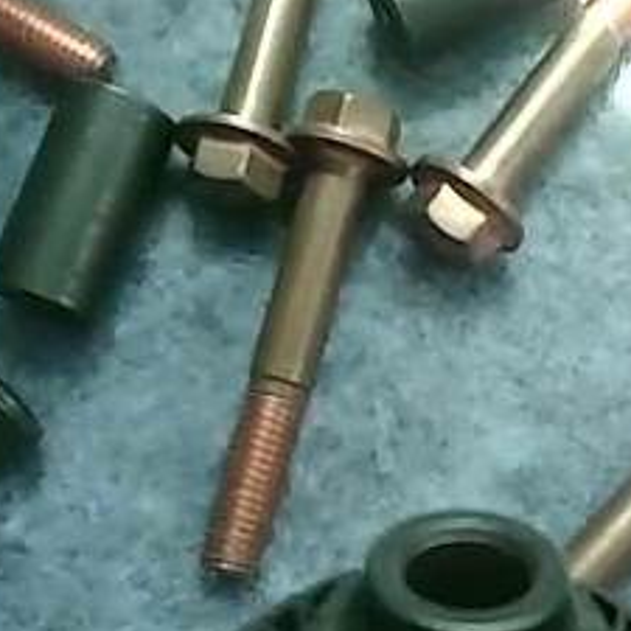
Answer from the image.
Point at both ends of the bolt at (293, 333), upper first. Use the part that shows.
(363, 94) and (223, 574)
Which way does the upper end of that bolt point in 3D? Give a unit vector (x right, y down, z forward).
(0.28, -0.95, 0.15)
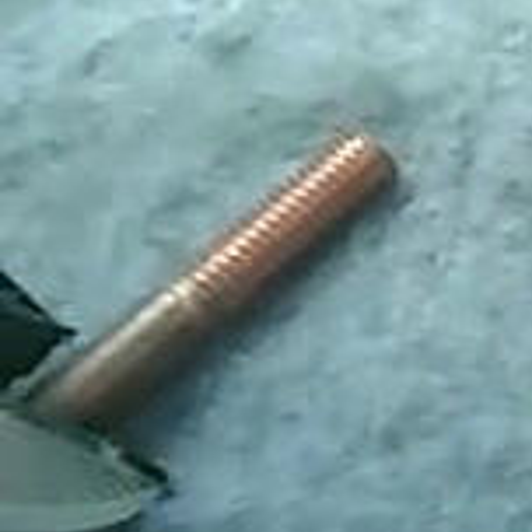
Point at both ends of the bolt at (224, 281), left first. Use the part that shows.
(56, 428) and (378, 148)
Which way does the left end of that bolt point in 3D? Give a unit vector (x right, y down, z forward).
(-0.71, 0.70, 0.01)
